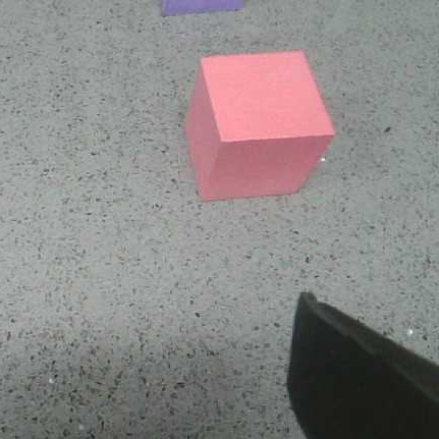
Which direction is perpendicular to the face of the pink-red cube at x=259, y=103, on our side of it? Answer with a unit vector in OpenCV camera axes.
[0.20, -0.47, -0.86]
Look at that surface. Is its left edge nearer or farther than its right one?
nearer
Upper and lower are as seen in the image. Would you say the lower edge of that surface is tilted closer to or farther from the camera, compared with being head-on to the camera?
closer
